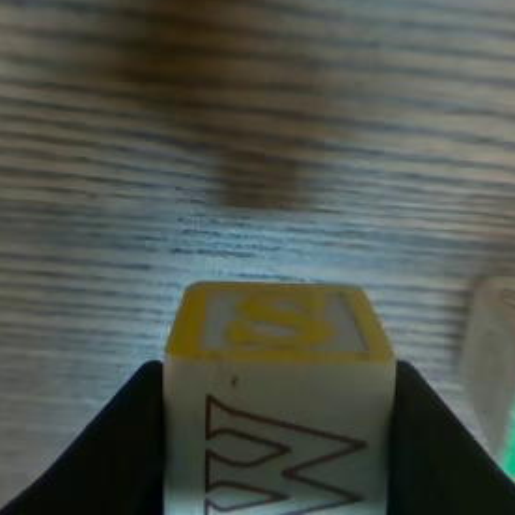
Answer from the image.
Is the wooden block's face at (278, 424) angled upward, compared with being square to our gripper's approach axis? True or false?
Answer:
true
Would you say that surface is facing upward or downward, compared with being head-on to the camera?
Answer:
downward
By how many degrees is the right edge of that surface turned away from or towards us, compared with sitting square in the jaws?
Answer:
1° away from us
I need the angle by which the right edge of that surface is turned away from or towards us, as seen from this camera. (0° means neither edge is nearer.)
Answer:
2° away from us
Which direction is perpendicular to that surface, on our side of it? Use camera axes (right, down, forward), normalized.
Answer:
x=0.00, y=0.25, z=-0.97
